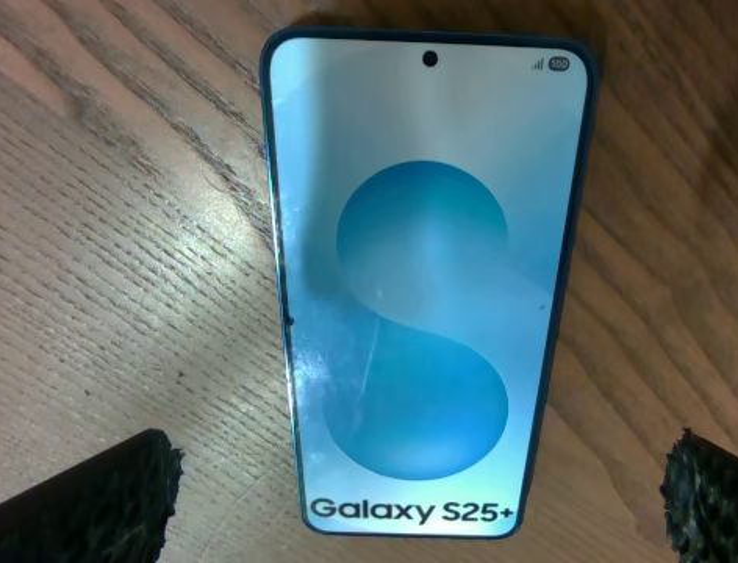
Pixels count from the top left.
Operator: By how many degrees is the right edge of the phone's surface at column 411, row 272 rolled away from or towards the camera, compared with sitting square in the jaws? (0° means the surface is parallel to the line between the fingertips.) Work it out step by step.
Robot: Normal (right, down, forward): [-0.09, 0.43, -0.90]
Line between the fingertips: [0.99, 0.01, -0.11]
Result: away by 1°
